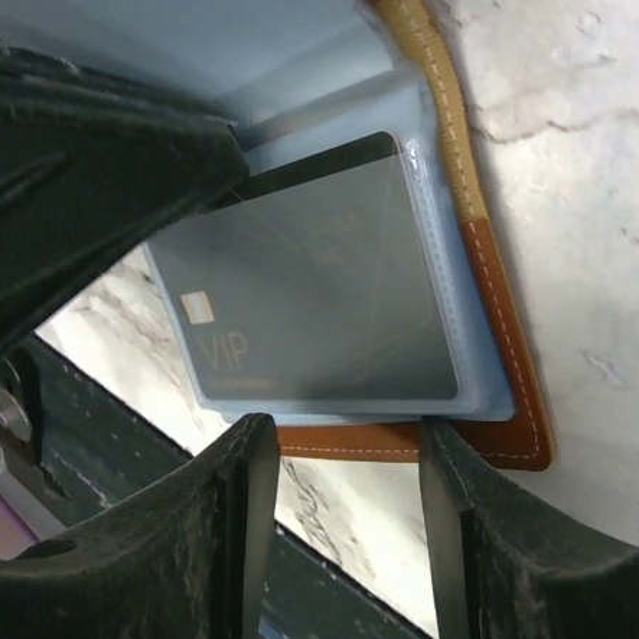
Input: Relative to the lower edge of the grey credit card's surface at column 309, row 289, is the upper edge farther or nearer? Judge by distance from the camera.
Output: nearer
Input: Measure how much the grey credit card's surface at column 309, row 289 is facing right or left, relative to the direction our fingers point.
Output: left by 36 degrees
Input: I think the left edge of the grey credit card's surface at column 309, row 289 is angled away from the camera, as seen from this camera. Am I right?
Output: yep
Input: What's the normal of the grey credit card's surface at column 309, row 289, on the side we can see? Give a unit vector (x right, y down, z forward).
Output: (-0.62, 0.35, -0.70)
